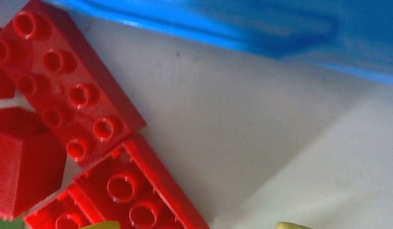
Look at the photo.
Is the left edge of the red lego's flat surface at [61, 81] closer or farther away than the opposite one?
Farther away
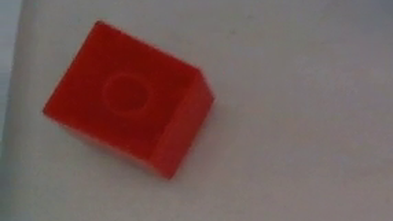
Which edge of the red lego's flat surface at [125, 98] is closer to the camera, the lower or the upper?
Lower
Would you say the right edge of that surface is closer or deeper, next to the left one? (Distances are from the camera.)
Closer
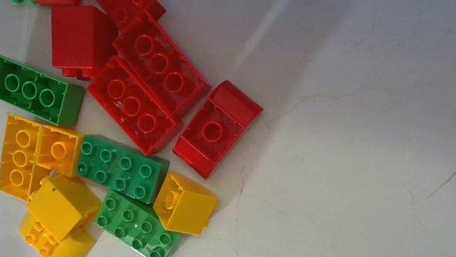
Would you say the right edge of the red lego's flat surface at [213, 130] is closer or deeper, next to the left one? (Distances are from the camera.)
Closer
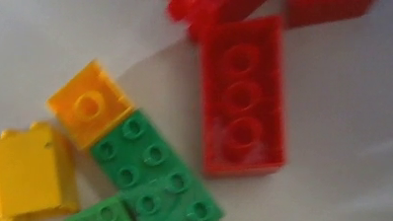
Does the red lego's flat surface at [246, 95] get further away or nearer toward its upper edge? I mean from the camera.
Further away
